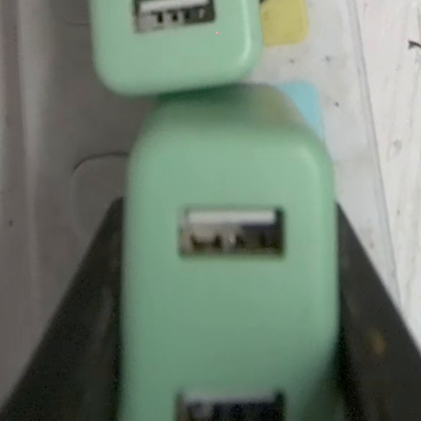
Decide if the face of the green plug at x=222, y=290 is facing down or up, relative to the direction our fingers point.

Up.

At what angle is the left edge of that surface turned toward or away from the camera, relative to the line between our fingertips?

Away by 2 deg.

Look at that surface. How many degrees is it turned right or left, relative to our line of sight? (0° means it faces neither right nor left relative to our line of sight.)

Left by 2 deg.

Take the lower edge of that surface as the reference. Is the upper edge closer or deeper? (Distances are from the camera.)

Closer.

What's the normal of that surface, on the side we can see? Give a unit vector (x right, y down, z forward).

(-0.05, 0.30, -0.95)

